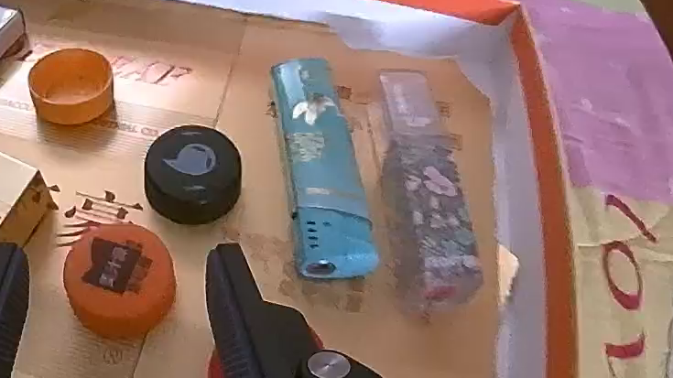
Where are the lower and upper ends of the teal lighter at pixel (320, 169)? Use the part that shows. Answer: (338, 281) and (297, 58)
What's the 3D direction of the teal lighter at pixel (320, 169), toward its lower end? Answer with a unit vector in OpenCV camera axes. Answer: (0.17, 0.81, -0.56)
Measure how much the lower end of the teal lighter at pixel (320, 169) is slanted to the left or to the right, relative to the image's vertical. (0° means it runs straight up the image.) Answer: to the right by 11 degrees
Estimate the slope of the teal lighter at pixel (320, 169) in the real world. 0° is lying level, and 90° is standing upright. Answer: 2 degrees
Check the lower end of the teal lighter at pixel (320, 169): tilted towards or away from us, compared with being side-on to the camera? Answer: towards us
